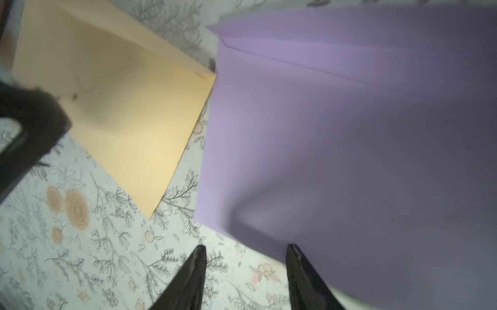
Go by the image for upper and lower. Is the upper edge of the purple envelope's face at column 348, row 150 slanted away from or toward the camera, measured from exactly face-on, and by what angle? Toward the camera by 6°.
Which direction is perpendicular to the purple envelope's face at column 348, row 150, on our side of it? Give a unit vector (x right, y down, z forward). (-0.34, 0.13, -0.93)
